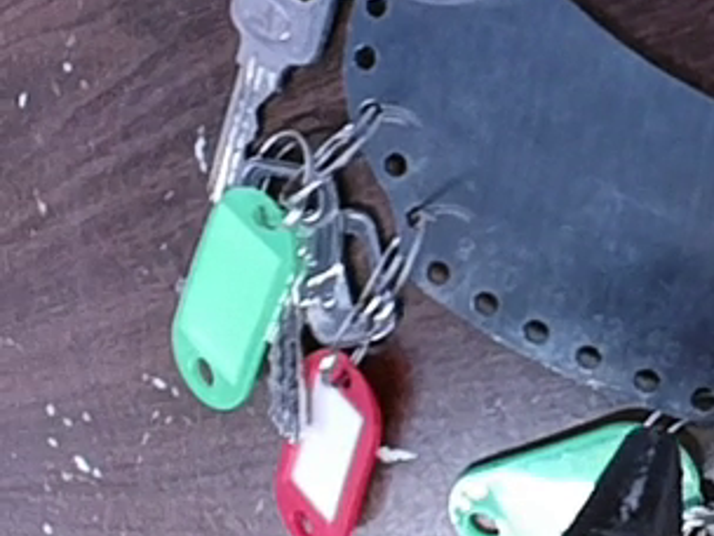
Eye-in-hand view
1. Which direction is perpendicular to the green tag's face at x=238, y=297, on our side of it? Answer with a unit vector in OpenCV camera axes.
[-0.52, 0.22, -0.83]
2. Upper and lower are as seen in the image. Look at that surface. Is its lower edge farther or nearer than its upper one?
Farther
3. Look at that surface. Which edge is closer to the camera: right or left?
The right edge
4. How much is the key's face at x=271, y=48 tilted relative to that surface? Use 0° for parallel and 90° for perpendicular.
3 deg
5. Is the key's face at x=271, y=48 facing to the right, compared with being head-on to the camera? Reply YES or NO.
NO
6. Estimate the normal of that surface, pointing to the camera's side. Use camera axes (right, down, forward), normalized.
[-0.56, 0.23, -0.79]
